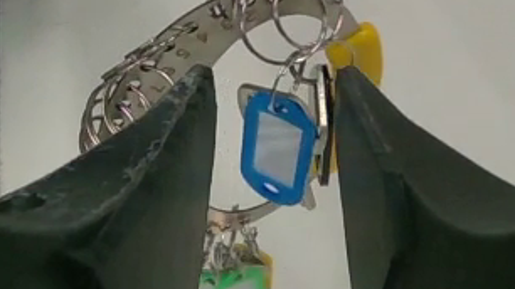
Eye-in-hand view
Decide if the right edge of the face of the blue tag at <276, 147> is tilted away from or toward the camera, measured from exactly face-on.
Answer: Toward.
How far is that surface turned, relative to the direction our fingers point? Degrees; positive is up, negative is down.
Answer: 25
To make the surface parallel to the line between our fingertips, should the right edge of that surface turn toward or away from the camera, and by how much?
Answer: Turn it 26 deg away from the camera.
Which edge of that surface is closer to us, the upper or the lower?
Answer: Upper.
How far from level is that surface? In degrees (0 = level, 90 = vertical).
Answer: 76 deg.
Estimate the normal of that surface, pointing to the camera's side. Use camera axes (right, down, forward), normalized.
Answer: x=-0.46, y=0.54, z=-0.70
